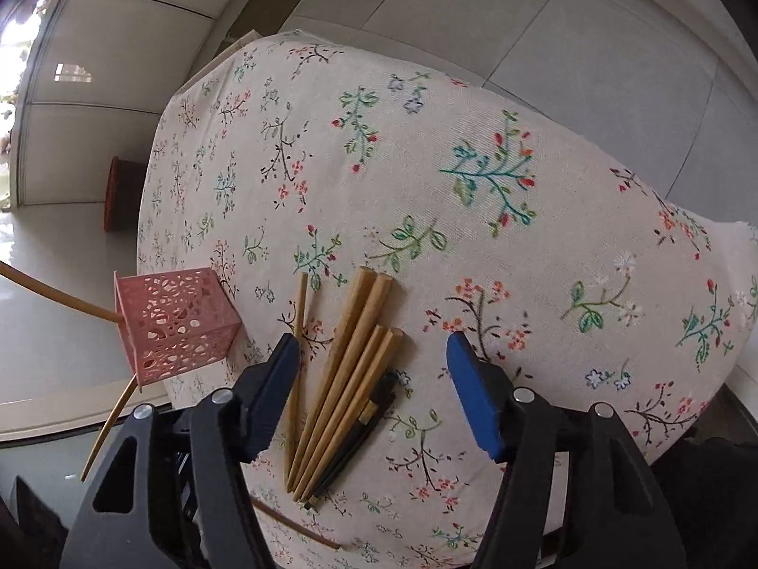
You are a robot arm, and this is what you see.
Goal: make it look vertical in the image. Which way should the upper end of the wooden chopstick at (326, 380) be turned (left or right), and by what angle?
Turn it left by 20°.
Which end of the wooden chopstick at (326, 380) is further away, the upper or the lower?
Lower.
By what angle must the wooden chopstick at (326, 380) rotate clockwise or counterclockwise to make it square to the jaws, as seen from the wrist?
Turn it counterclockwise by 20°.
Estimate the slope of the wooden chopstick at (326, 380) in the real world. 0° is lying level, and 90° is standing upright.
2°.
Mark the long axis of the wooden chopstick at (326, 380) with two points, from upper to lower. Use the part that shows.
(368, 267) and (286, 490)
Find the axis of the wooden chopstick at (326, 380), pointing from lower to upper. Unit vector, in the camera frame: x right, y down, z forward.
[0.35, -0.89, -0.31]
